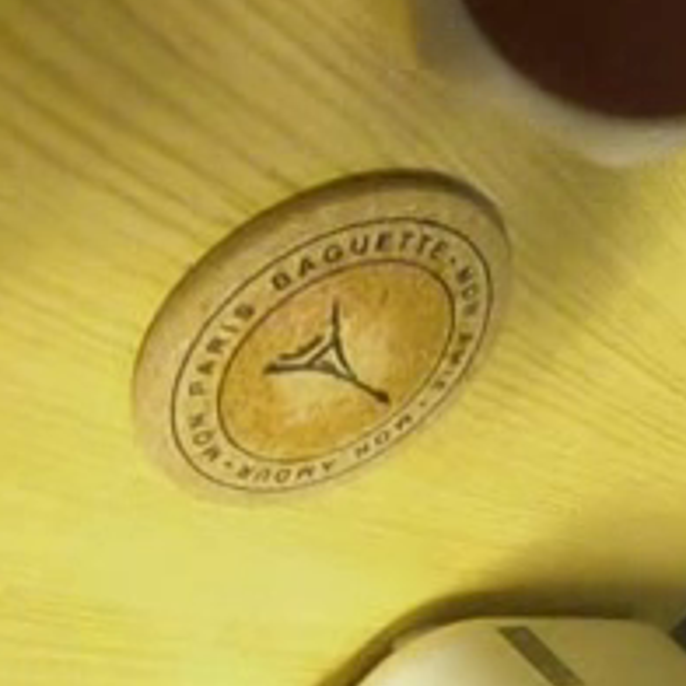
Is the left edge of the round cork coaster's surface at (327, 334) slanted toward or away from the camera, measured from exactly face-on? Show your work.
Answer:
Normal (right, down, forward): x=0.50, y=0.62, z=-0.61
Result: Toward
